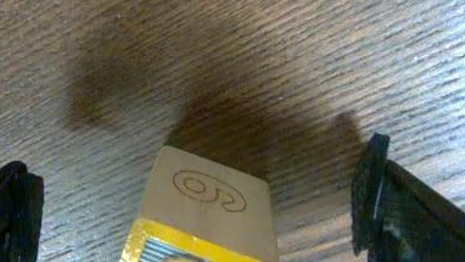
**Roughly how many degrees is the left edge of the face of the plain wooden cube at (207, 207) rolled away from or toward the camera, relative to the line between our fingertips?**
Toward by 19 degrees

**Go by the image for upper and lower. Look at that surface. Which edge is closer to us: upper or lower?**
Lower

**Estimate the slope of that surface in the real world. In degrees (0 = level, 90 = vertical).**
89 degrees

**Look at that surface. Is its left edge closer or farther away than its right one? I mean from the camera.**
Closer

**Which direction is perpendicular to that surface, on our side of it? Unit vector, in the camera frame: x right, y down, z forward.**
(0.37, -0.84, -0.40)

